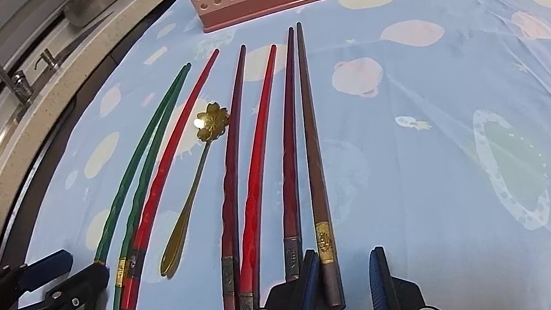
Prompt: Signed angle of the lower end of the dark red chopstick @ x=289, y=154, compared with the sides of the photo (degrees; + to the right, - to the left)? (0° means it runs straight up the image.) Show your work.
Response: Ends: lower x=295, y=281; upper x=291, y=27
Result: 1

